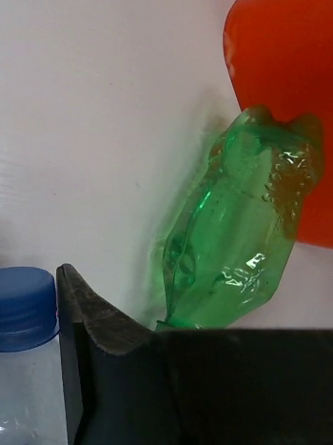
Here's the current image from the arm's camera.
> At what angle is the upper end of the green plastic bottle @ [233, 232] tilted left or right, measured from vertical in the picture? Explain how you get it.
Ends: upper [285, 110]; lower [185, 342]
Result: right by 23 degrees
